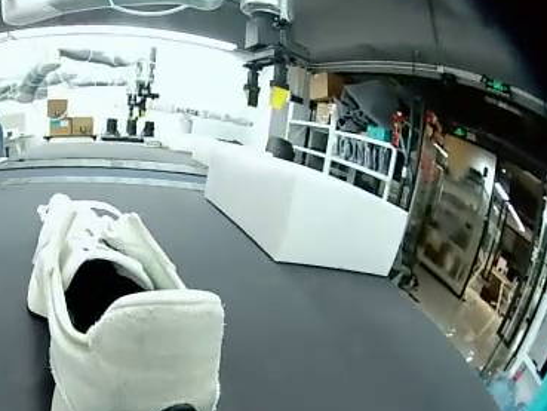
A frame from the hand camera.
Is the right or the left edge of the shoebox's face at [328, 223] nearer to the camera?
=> left
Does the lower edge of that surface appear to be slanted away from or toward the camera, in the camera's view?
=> away
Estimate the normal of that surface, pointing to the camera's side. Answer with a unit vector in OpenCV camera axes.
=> x=0.46, y=0.32, z=-0.83
